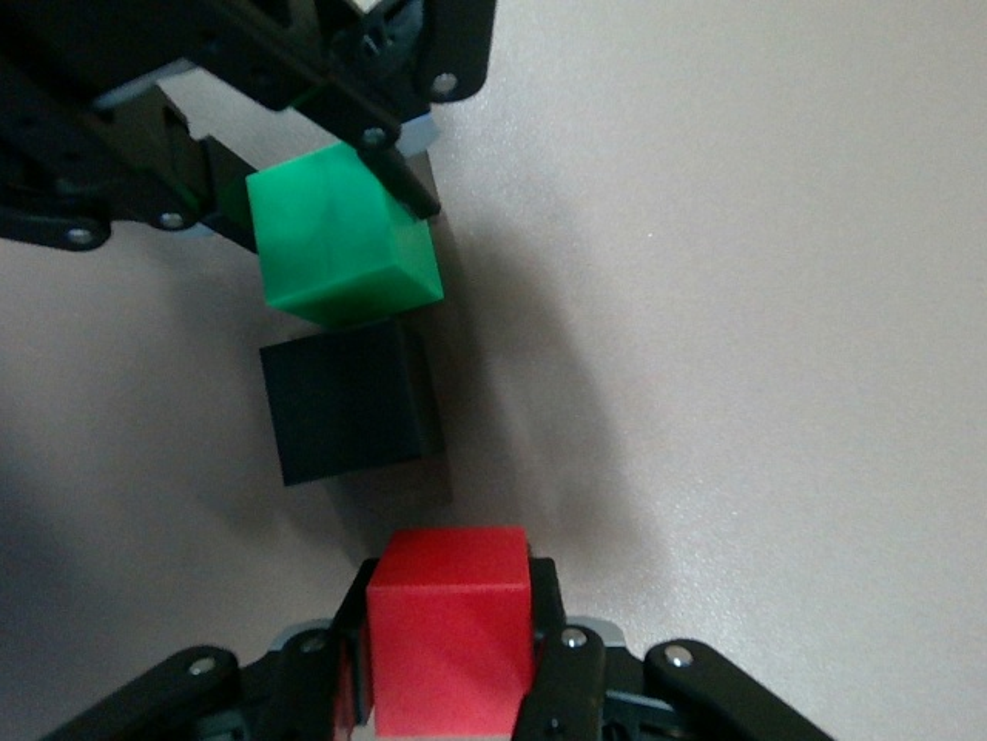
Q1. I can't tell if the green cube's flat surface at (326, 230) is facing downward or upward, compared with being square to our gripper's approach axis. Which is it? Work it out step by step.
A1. Normal (right, down, forward): x=-0.19, y=-0.06, z=-0.98
Fingers: x=0.00, y=-0.11, z=0.99
Result: Up.

